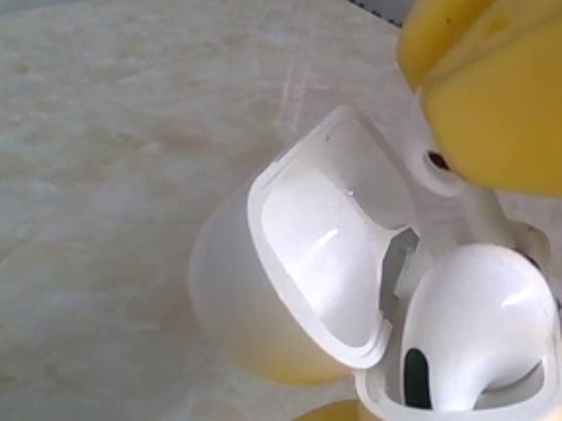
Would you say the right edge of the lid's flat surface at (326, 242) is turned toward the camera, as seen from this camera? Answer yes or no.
no
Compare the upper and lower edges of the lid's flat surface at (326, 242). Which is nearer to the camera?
lower
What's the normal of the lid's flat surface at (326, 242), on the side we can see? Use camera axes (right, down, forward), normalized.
x=0.74, y=-0.48, z=-0.46
